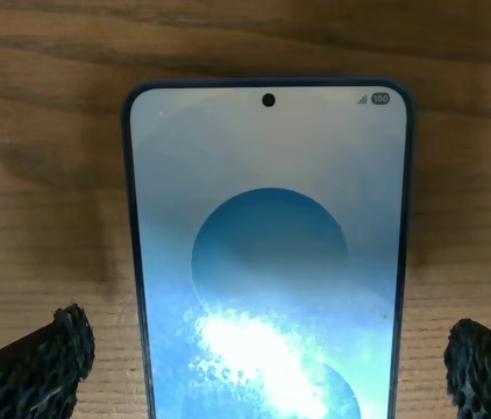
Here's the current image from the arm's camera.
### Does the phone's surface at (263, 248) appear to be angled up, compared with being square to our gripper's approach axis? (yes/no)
Yes

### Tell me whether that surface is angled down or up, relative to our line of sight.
Down

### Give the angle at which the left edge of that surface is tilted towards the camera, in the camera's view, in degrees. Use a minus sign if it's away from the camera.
0

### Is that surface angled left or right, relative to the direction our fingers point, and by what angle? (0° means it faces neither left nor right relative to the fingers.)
1 degree right

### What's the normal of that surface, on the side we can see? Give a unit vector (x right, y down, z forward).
(-0.05, 0.18, -0.98)

